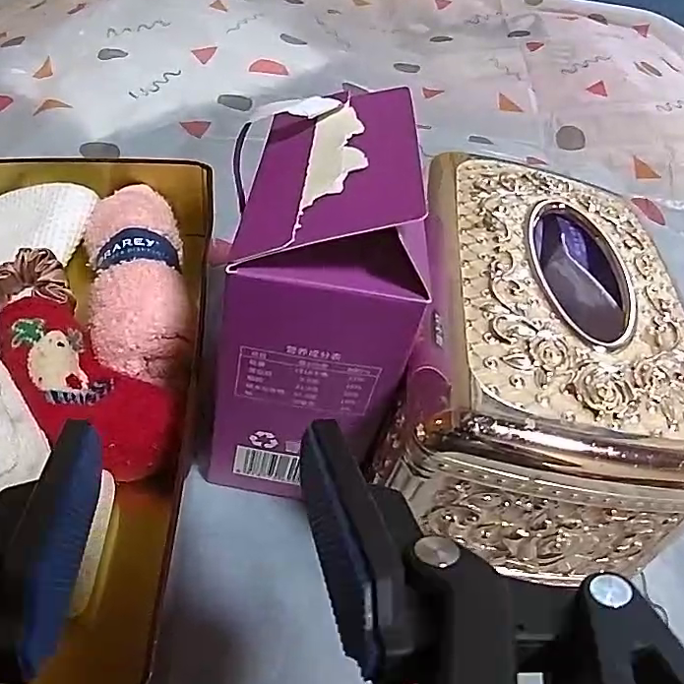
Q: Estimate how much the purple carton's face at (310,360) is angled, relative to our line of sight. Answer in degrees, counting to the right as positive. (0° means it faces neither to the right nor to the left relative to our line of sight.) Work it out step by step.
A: Normal (right, down, forward): [-0.01, 0.70, -0.71]
Result: -4
